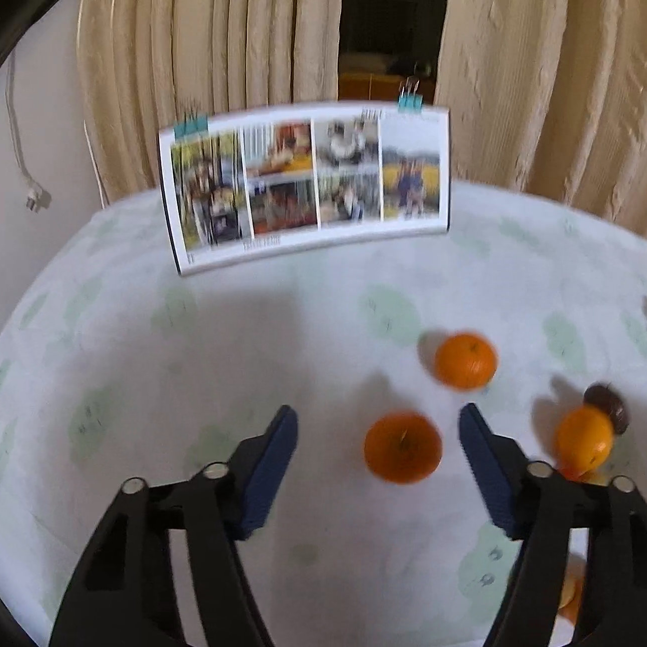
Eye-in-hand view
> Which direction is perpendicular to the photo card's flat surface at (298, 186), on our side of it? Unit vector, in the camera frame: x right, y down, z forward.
[0.20, 0.46, -0.87]
